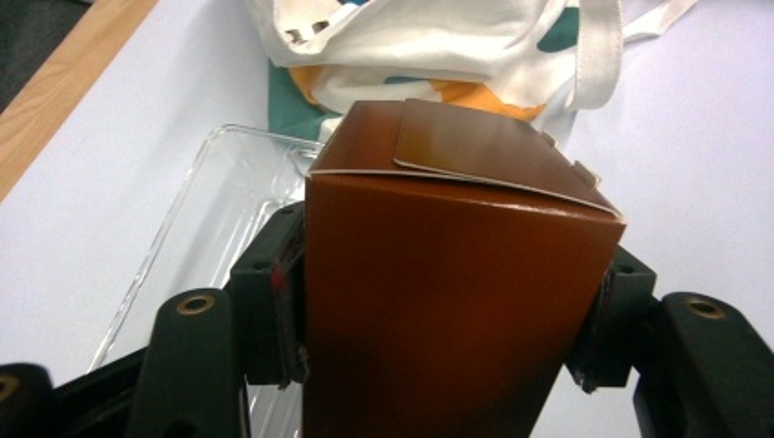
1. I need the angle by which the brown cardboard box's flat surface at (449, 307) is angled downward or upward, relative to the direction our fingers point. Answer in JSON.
{"direction": "down", "degrees": 7}
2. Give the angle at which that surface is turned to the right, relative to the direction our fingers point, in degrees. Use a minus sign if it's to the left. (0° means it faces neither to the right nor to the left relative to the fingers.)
-3
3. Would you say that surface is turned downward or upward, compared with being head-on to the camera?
down
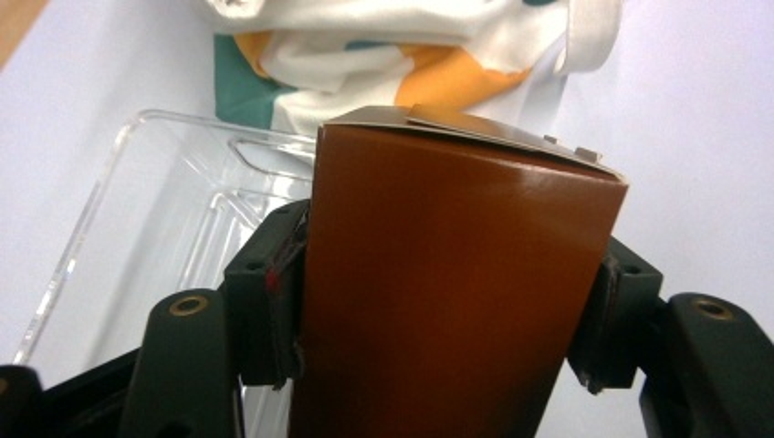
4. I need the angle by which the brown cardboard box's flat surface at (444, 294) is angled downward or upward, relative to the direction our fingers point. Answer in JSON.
{"direction": "down", "degrees": 1}
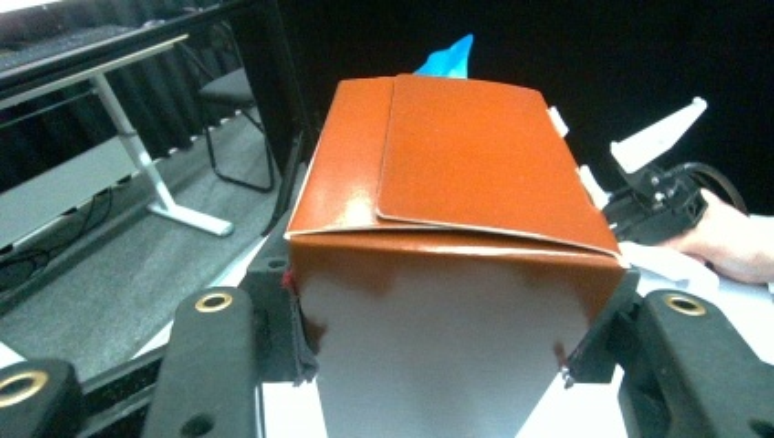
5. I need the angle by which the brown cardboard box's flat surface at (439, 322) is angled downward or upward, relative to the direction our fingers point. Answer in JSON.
{"direction": "down", "degrees": 20}
